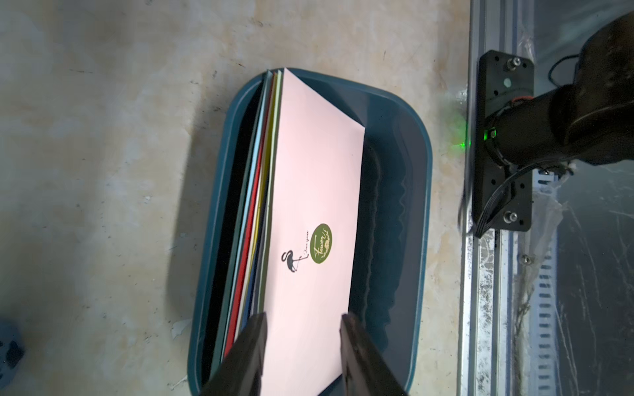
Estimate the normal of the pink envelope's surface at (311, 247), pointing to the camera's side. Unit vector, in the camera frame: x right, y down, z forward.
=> x=0.72, y=0.02, z=-0.69
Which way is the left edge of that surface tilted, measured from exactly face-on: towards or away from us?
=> towards us
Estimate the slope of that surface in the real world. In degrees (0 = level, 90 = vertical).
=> 34 degrees
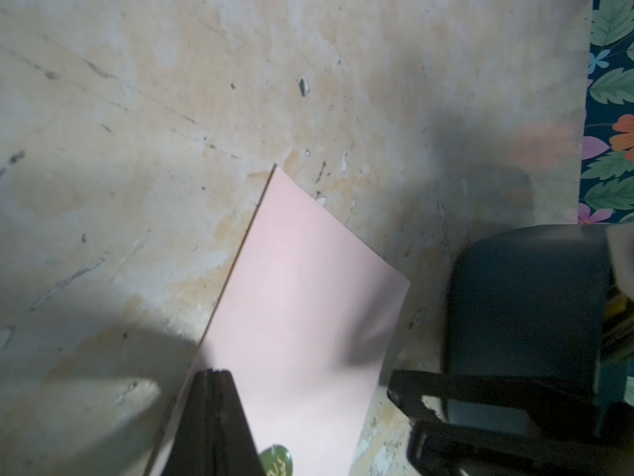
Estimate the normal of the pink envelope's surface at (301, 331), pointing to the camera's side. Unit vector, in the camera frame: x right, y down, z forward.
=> x=0.77, y=0.09, z=-0.63
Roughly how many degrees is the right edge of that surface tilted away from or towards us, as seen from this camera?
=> 50 degrees away from us
